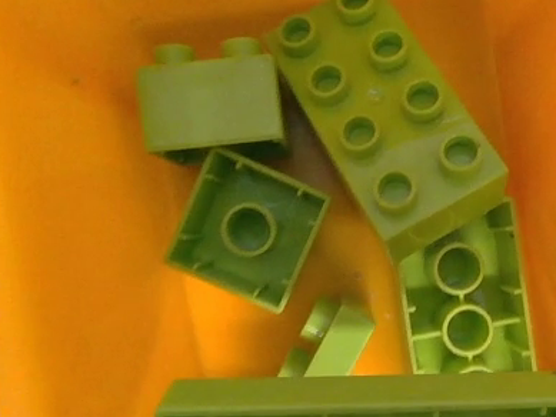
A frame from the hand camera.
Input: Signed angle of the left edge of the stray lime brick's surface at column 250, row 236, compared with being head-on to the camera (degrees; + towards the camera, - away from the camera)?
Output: -11
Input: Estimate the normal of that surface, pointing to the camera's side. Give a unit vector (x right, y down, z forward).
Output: [-0.15, -0.08, -0.98]
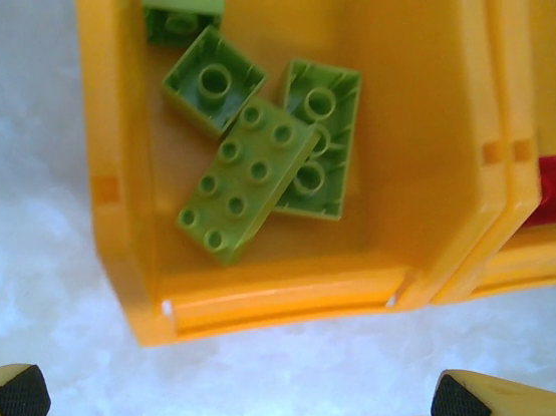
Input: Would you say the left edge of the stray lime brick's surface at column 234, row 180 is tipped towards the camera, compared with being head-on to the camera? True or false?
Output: false
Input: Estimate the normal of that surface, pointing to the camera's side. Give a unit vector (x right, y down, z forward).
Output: [-0.22, -0.11, -0.97]
